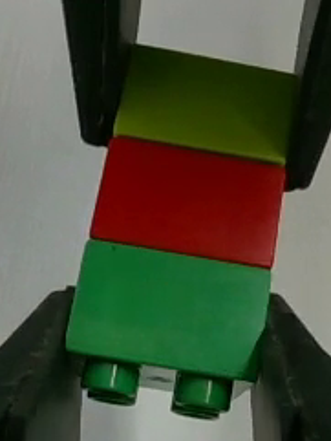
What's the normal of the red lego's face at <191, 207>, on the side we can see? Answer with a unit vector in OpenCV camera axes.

[0.01, -0.27, -0.96]

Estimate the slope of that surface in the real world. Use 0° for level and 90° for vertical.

22 degrees

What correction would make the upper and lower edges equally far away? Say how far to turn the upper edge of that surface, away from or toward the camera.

turn it 16 degrees toward the camera

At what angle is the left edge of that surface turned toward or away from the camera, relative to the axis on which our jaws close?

4 degrees toward

